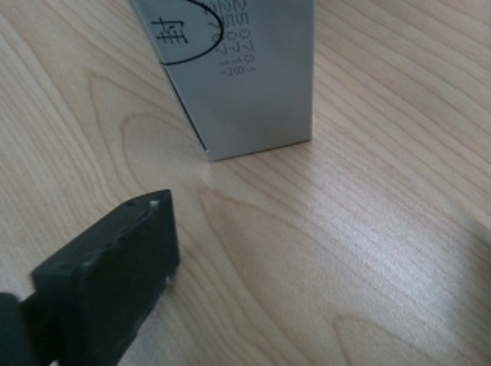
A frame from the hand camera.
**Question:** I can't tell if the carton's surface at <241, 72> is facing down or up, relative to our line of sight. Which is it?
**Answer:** Down

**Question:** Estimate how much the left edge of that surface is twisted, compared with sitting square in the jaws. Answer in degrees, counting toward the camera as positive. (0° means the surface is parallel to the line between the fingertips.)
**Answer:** 14

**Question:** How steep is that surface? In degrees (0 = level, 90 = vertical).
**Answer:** 90°

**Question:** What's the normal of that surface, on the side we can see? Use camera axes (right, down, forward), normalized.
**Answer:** x=0.16, y=0.87, z=-0.46

